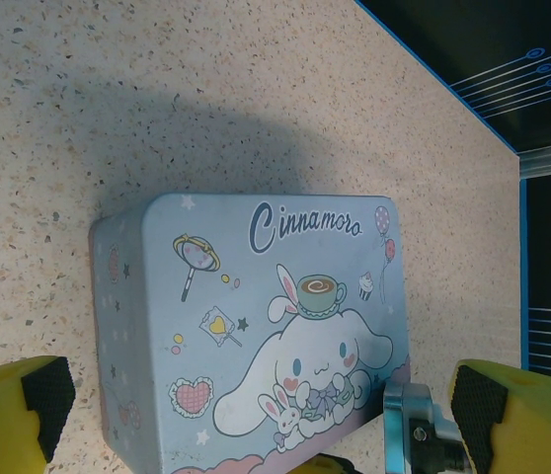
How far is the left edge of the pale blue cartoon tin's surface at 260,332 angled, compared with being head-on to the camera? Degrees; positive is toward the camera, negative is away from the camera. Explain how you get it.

Normal (right, down, forward): [0.67, -0.06, -0.74]
Result: 40

